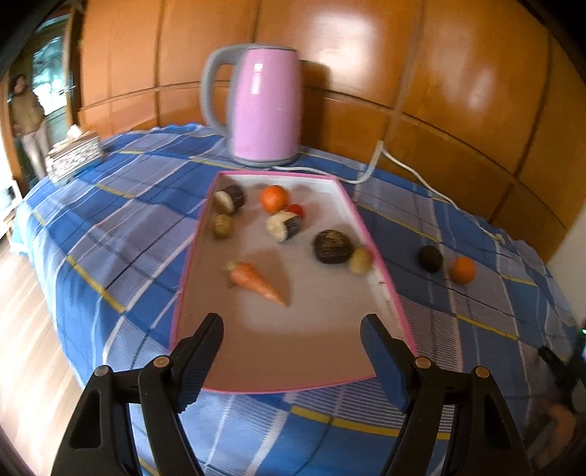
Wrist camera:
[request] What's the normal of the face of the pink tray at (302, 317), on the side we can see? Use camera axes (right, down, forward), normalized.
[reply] x=0.13, y=-0.74, z=-0.66
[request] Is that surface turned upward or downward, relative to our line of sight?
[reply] upward
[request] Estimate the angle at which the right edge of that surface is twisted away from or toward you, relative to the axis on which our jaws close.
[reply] away from me by 6 degrees
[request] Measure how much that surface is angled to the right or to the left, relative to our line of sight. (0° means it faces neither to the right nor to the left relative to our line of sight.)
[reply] to the right by 11 degrees
